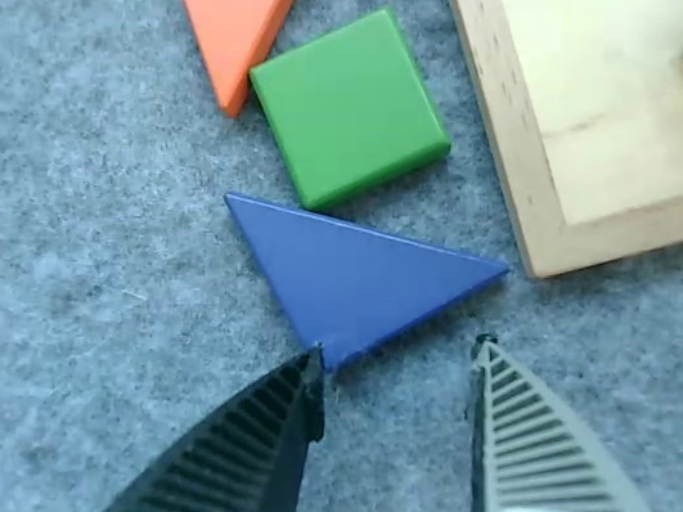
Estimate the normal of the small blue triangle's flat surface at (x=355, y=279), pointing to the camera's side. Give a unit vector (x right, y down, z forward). x=-0.11, y=-0.12, z=-0.99
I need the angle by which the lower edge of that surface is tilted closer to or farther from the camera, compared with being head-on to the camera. 4° closer
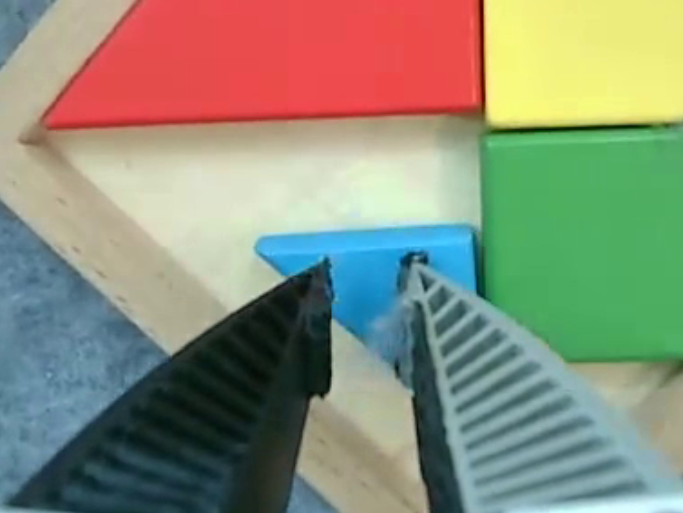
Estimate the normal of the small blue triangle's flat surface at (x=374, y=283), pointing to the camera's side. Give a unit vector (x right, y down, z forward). x=-0.19, y=0.39, z=-0.90
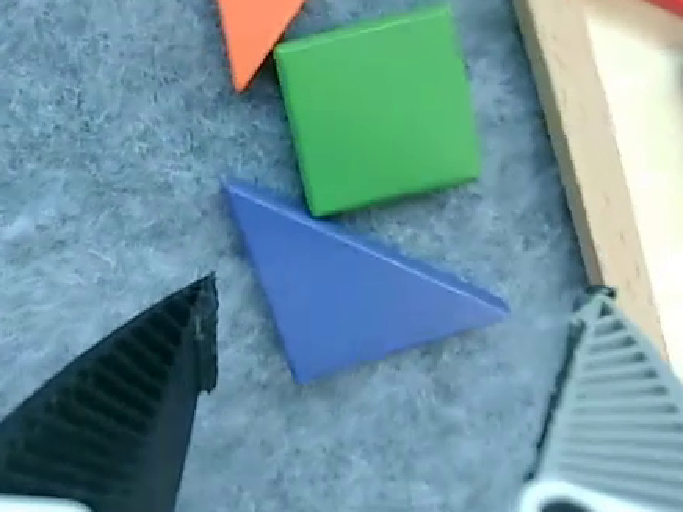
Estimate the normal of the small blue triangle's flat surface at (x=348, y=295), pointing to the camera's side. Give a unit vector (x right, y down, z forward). x=0.09, y=0.31, z=-0.95
